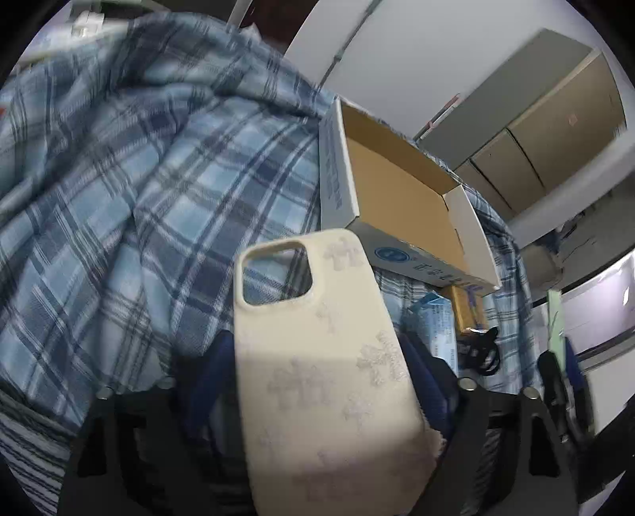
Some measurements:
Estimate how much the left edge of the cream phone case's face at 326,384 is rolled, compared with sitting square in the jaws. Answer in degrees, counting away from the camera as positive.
5
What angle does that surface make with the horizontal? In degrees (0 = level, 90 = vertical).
33 deg.
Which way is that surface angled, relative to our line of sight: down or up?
Up.
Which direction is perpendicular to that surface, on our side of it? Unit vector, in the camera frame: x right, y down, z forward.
[-0.07, -0.63, -0.77]
